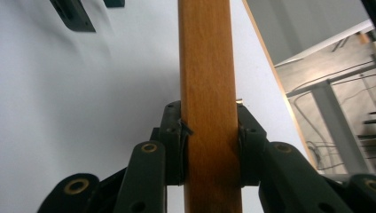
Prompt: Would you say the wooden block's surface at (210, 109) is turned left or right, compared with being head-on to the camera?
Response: right

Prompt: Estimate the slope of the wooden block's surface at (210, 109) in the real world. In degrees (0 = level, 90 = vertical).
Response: 34 deg

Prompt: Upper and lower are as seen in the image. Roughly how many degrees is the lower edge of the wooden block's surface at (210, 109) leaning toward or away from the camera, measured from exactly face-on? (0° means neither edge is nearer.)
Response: 3 deg toward the camera

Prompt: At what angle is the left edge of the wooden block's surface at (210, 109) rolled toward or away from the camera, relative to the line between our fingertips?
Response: 5 deg toward the camera

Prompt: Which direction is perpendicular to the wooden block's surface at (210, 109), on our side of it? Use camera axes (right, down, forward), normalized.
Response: x=0.09, y=-0.07, z=-0.99

